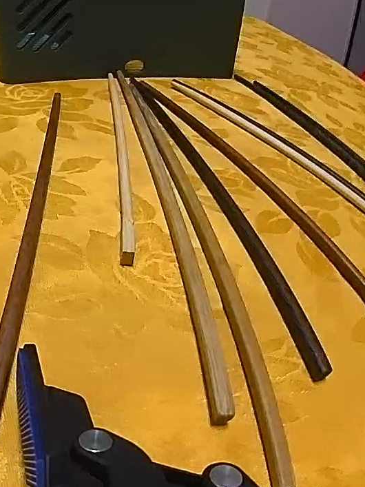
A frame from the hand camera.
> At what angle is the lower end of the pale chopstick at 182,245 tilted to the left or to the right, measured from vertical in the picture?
17 degrees to the right.
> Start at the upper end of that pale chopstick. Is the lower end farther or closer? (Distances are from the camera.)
Closer.
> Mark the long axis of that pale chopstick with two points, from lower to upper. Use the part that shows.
223,424 and 118,72
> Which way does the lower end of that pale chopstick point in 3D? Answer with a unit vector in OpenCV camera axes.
(0.22, 0.69, -0.69)
